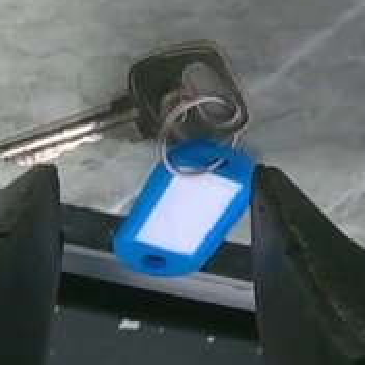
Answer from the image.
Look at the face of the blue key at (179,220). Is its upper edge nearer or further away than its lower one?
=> Nearer
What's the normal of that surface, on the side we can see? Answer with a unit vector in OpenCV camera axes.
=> x=-0.05, y=0.76, z=-0.64
